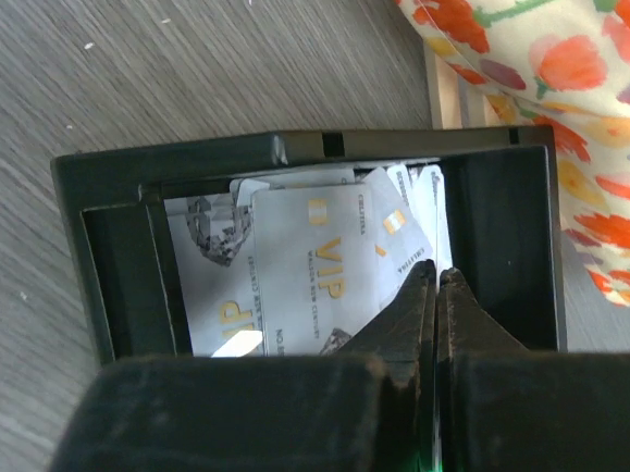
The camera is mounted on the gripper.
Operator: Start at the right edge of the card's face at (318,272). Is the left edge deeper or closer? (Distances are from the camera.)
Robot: Closer
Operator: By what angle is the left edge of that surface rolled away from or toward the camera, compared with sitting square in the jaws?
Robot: Toward the camera by 41°
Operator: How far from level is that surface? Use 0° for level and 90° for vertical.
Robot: 6°
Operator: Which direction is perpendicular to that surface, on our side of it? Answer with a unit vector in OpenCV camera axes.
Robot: x=0.43, y=0.04, z=-0.90
